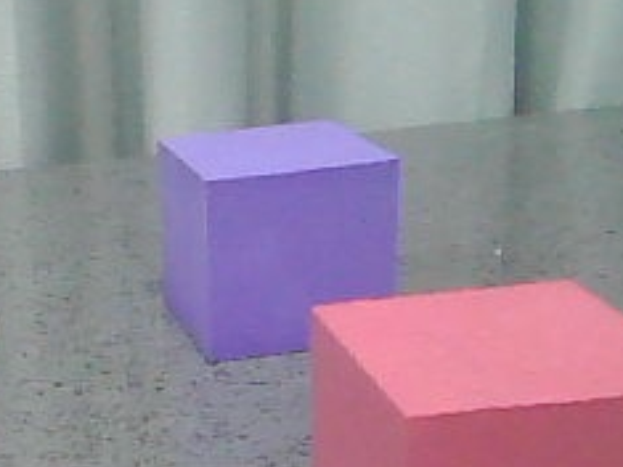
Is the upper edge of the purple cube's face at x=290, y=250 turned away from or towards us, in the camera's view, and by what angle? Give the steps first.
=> Normal (right, down, forward): x=0.33, y=0.29, z=-0.90
Result: Towards by 19 deg.
